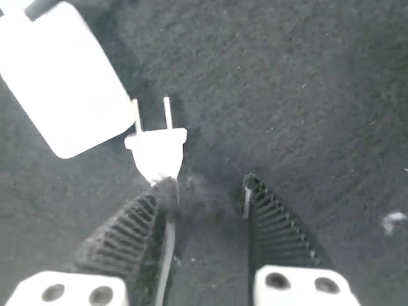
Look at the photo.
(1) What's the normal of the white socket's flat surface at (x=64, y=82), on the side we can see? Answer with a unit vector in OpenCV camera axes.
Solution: [0.14, 0.30, -0.95]
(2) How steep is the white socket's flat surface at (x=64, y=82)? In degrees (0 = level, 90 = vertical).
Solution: 7 deg.
